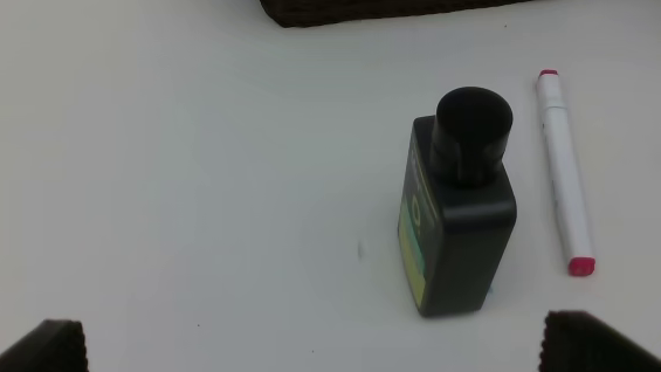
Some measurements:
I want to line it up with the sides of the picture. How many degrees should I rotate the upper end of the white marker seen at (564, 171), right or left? turn it 9 degrees right
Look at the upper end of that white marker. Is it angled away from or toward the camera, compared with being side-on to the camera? away
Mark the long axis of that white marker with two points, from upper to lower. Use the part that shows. (547, 69) and (581, 276)
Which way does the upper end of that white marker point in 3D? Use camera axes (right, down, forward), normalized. [0.06, -0.82, 0.57]
